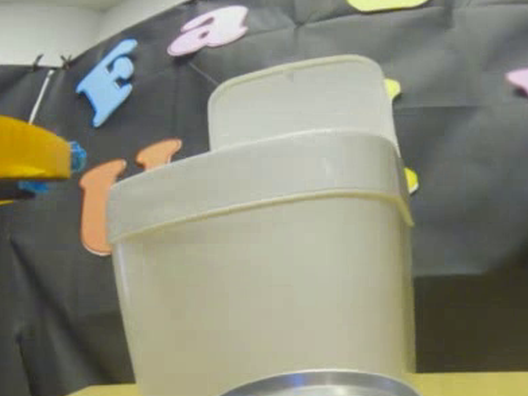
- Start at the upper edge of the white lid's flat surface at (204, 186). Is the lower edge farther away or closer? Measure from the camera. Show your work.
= Normal (right, down, forward): [-0.35, -0.20, -0.91]
Result: closer
